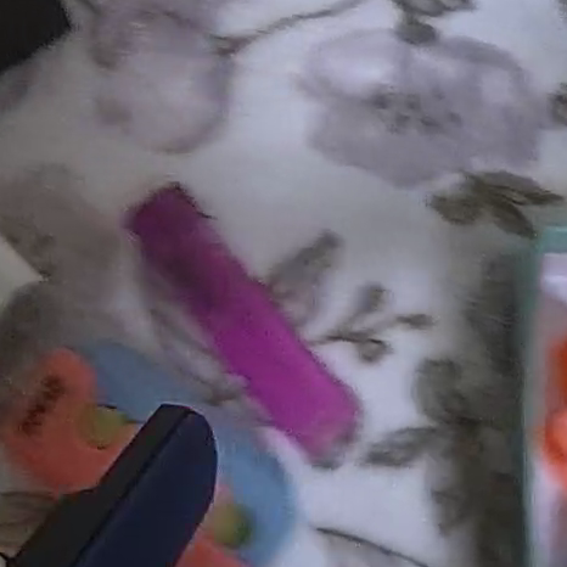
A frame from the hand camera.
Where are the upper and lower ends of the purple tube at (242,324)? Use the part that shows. (150,195) and (342,448)
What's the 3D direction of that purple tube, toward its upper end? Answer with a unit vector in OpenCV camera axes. (-0.60, -0.76, 0.25)
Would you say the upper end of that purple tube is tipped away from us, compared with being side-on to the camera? Yes
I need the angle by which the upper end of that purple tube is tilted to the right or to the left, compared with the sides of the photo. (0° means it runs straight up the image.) Left by 37 deg
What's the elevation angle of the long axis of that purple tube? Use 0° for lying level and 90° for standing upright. 1 deg
